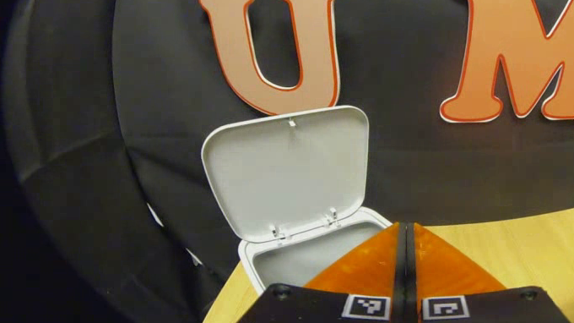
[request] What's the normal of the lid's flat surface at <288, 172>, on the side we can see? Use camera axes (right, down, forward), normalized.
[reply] x=0.36, y=0.53, z=-0.77
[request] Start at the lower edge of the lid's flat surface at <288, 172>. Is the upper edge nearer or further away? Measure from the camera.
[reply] Nearer
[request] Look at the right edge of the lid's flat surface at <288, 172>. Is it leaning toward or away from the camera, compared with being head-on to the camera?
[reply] Away from the camera
